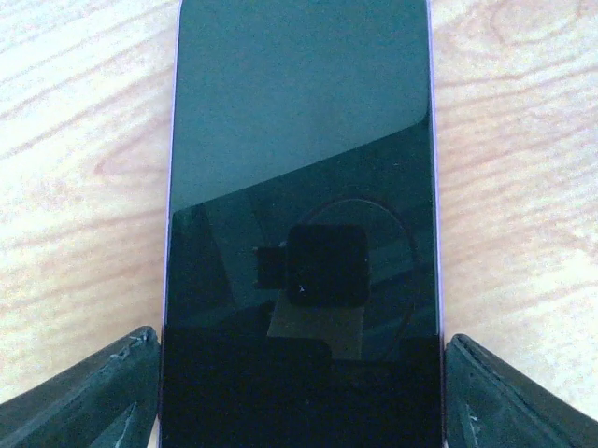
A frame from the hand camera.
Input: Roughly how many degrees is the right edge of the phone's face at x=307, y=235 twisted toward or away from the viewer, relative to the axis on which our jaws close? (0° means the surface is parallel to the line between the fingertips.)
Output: 0°.
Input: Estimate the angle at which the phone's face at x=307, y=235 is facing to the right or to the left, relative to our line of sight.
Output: 0°.
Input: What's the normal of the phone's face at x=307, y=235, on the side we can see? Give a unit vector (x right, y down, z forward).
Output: (-0.03, -0.12, -0.99)
